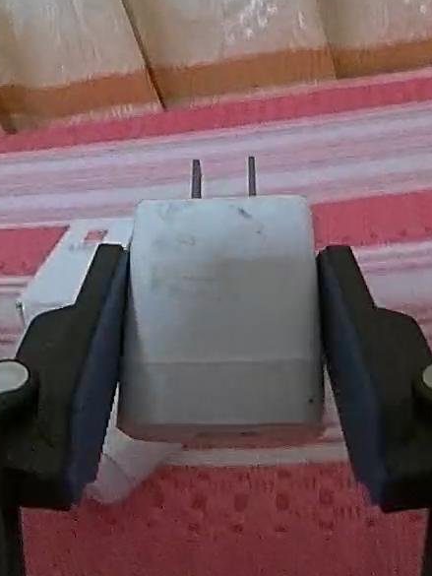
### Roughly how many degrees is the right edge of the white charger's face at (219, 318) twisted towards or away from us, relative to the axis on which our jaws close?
5 deg towards us

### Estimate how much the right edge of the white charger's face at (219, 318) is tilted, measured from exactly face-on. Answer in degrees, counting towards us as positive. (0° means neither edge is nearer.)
5

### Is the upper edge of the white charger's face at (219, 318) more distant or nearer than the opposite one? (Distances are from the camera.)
more distant

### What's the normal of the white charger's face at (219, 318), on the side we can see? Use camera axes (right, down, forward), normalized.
(-0.08, -0.35, -0.93)

